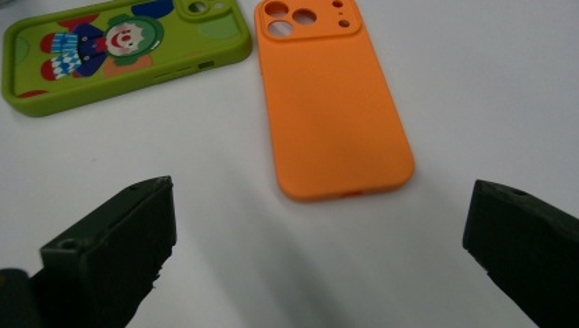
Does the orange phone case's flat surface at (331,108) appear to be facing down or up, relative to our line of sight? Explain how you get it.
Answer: Normal (right, down, forward): (0.00, -0.41, -0.91)
Result: Up.
